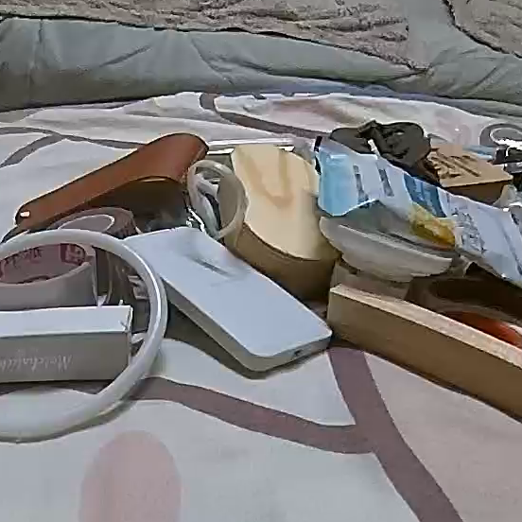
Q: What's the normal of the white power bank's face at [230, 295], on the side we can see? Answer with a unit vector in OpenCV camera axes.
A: x=0.25, y=-0.85, z=-0.46
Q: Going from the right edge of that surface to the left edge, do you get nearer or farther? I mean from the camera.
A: nearer
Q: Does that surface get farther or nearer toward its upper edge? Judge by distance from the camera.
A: farther
